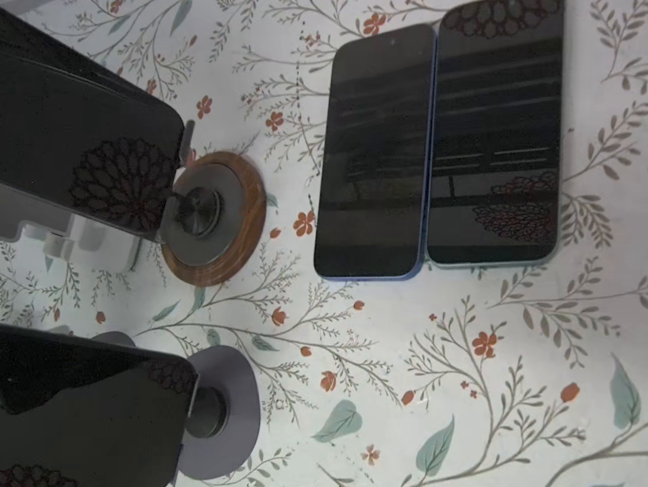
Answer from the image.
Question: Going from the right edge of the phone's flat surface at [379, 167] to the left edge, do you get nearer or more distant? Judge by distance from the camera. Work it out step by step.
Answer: Normal (right, down, forward): [-0.50, -0.32, -0.80]
Result: More distant.

